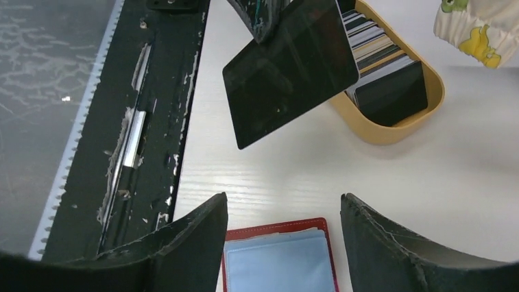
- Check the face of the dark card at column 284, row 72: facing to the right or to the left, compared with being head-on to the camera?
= left
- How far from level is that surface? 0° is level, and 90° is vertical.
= 45 deg
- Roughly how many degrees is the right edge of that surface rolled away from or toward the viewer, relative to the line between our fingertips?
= 41 deg toward
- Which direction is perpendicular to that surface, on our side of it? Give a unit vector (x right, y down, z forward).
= [-0.72, -0.06, -0.69]
